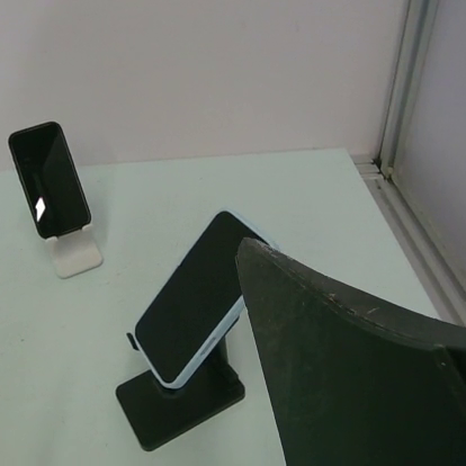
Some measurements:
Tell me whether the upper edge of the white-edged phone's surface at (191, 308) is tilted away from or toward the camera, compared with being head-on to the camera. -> Away from the camera
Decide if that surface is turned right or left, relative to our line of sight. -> Left
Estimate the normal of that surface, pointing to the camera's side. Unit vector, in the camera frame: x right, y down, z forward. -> [-0.59, -0.25, -0.77]
